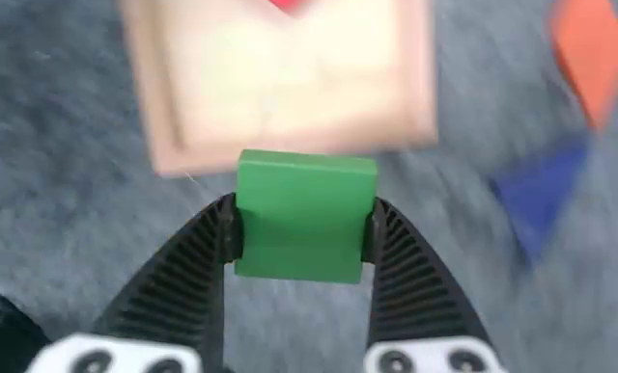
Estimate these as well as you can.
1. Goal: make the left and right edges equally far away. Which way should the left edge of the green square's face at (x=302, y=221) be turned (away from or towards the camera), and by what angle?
turn it 1° away from the camera
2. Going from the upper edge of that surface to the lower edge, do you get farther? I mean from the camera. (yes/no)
yes
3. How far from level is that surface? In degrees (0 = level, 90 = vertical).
2°
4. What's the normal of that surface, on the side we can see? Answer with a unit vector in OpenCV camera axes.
[0.02, 0.33, -0.94]
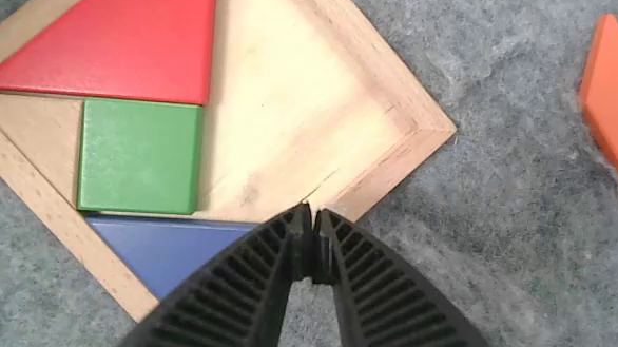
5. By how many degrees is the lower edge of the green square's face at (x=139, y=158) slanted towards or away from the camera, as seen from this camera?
1° away from the camera
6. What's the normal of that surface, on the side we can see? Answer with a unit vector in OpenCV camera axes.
[0.05, 0.05, -1.00]
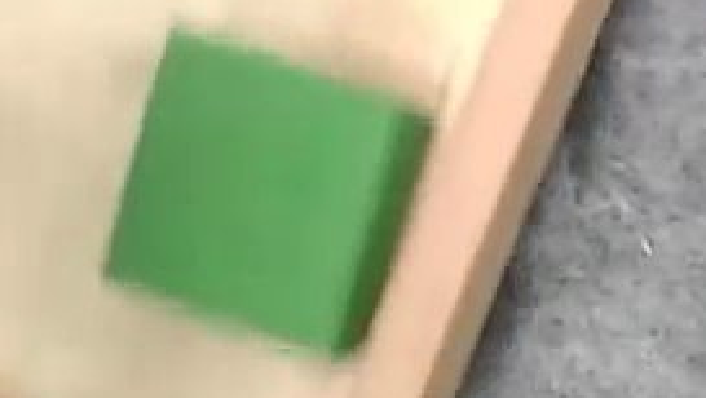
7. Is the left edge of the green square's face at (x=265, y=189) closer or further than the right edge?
further
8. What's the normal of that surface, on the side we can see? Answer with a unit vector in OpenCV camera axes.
[-0.52, -0.03, -0.85]
